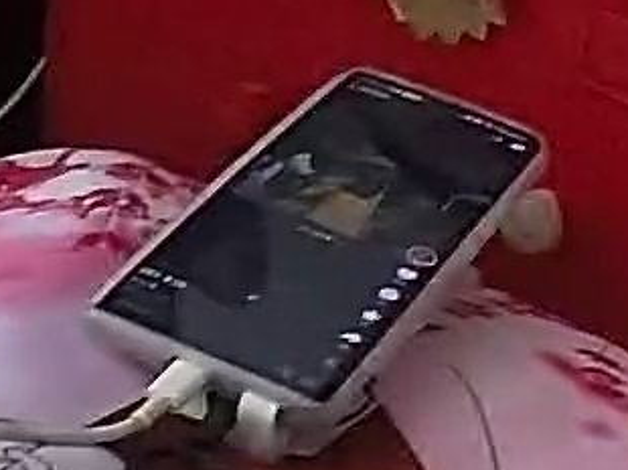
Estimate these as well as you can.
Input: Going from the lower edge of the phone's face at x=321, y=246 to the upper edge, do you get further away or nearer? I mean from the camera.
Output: Further away.
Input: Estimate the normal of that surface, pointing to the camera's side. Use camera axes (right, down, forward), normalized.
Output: x=0.06, y=-0.78, z=-0.63
